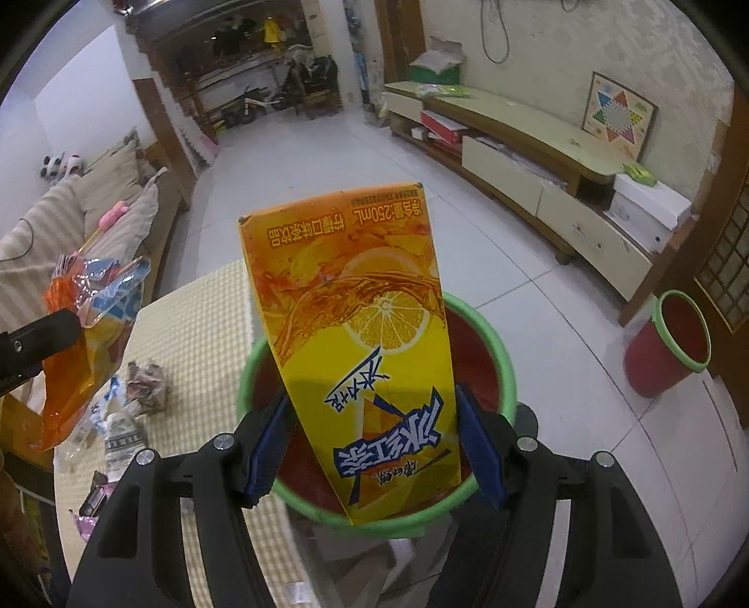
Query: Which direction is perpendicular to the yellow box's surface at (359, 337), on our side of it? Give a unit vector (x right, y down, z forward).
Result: [0.31, 0.14, -0.94]
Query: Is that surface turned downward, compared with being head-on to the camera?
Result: yep
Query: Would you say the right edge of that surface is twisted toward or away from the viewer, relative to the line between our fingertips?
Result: away from the viewer
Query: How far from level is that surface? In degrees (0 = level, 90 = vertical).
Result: 53 degrees
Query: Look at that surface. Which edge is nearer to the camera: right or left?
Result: the left edge
